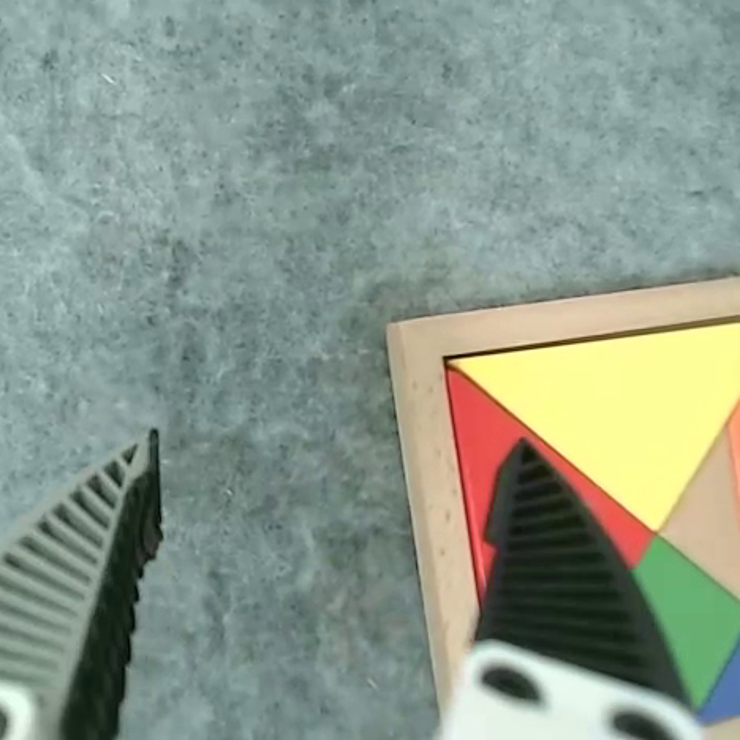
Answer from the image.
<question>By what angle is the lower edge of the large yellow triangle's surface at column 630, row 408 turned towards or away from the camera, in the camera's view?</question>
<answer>Towards the camera by 1°.</answer>
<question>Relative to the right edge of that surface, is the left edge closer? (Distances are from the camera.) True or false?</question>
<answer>True.</answer>
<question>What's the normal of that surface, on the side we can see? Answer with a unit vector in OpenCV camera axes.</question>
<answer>x=0.38, y=-0.05, z=-0.92</answer>
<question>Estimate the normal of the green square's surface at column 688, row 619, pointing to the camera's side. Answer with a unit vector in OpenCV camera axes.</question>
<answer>x=0.38, y=-0.05, z=-0.92</answer>
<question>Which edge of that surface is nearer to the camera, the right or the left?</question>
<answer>The left edge.</answer>
